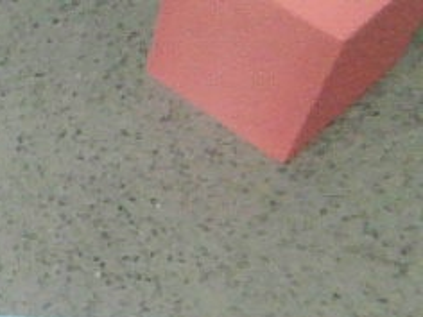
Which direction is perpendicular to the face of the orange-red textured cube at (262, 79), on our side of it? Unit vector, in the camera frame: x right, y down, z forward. (-0.62, 0.56, -0.55)
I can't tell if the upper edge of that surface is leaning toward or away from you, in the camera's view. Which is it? toward
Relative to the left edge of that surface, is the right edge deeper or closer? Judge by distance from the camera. closer
